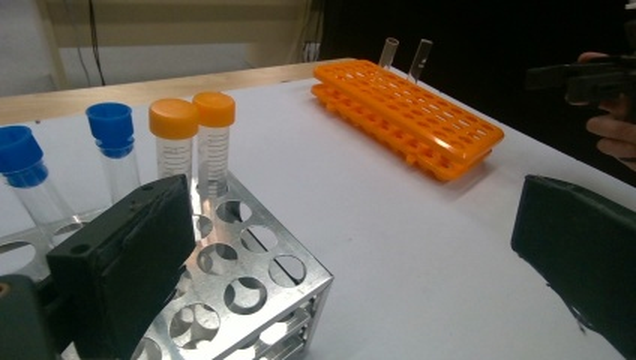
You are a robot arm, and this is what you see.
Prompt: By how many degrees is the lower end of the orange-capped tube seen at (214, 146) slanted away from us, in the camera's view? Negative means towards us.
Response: 34

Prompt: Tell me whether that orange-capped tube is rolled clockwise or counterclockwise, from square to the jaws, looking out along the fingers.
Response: CW

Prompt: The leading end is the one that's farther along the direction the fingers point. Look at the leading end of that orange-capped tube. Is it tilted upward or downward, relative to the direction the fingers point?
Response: Down

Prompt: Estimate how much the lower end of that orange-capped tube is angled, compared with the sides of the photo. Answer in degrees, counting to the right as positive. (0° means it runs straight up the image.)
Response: -4

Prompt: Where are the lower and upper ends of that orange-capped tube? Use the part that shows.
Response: (210, 198) and (218, 92)

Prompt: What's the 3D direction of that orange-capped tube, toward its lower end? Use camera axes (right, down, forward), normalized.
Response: [-0.25, 0.77, 0.58]

